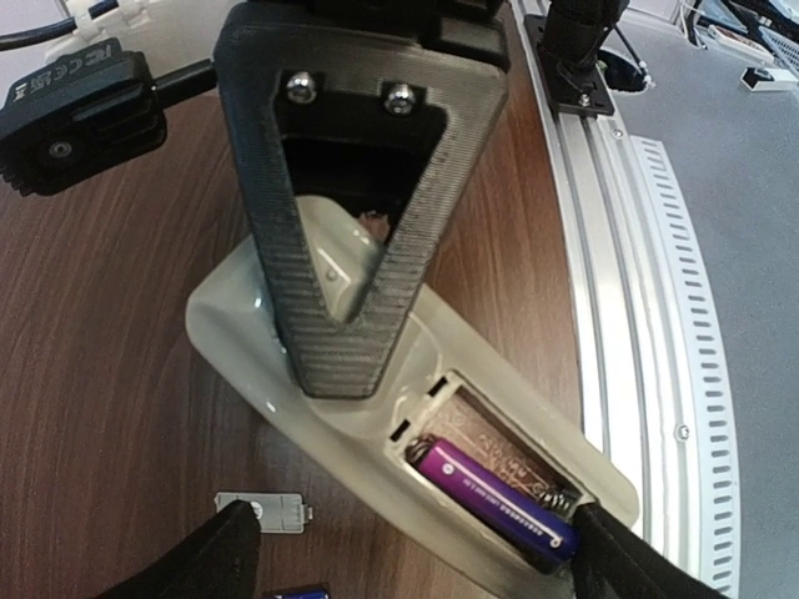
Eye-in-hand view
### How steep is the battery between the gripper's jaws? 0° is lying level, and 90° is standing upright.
11 degrees

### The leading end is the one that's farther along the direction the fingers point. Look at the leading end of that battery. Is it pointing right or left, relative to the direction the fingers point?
left

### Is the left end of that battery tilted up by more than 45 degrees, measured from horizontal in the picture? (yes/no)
no

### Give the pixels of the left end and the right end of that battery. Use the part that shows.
column 415, row 441 and column 571, row 557

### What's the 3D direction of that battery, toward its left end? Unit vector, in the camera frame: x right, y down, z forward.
(-0.76, -0.64, 0.10)

